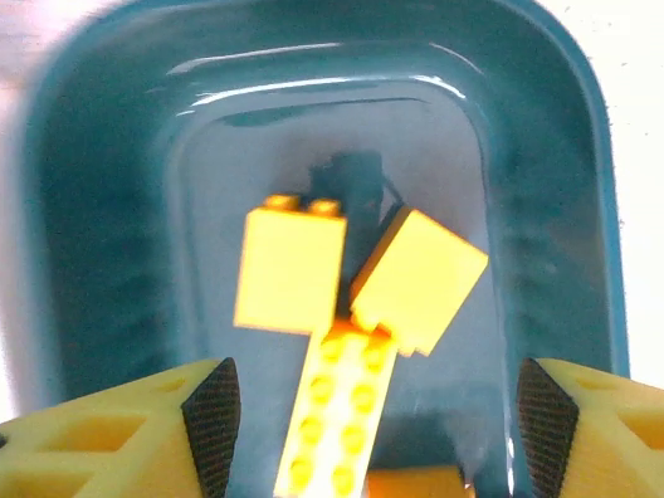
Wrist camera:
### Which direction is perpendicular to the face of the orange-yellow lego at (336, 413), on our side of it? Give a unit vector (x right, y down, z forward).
(-0.07, 0.13, -0.99)

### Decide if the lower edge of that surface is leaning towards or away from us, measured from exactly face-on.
away from us

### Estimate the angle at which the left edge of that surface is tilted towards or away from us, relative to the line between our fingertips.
1 degree towards us

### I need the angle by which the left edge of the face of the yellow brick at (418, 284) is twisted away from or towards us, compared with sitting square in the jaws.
3 degrees towards us

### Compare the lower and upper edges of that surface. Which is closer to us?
the upper edge

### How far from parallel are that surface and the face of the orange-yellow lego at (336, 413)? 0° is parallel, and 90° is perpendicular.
2 degrees

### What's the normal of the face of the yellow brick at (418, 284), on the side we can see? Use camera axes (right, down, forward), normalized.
(-0.04, 0.15, -0.99)

